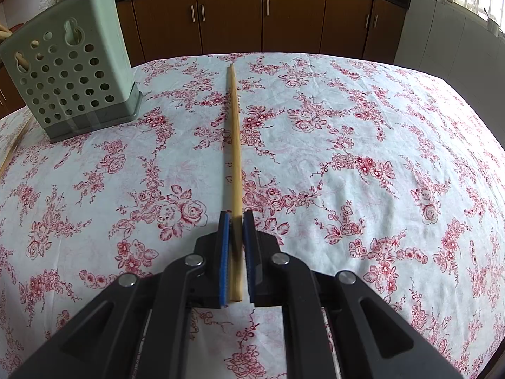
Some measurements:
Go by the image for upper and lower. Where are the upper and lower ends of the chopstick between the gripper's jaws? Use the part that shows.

column 234, row 63 and column 238, row 301

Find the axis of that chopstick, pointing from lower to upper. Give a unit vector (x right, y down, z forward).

(-0.06, -0.83, 0.56)

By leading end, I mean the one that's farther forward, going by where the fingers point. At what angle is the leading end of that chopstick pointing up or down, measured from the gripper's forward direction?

35 deg up

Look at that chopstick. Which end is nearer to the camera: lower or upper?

the lower end

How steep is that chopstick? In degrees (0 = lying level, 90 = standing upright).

1 deg

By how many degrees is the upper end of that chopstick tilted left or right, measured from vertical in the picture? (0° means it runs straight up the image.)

1 deg left

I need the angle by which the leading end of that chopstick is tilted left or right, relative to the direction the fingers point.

1 deg left

